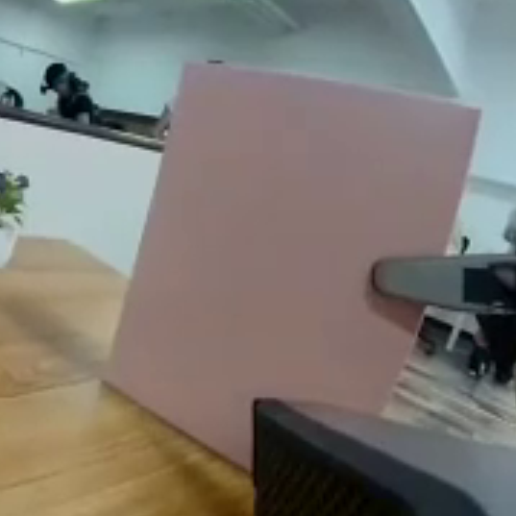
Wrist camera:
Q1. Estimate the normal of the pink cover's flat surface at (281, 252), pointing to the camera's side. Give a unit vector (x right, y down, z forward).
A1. (-0.34, 0.07, -0.94)

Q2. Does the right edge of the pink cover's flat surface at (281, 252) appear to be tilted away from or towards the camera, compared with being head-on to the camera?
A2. Towards.

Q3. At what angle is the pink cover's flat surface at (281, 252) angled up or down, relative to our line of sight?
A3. 4 deg down.

